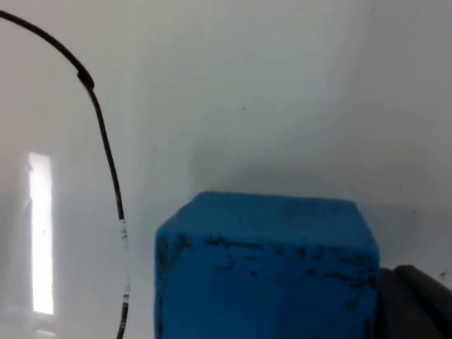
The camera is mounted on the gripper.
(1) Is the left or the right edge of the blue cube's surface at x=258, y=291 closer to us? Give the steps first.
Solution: Normal (right, down, forward): x=-0.25, y=0.10, z=-0.96
Result: right
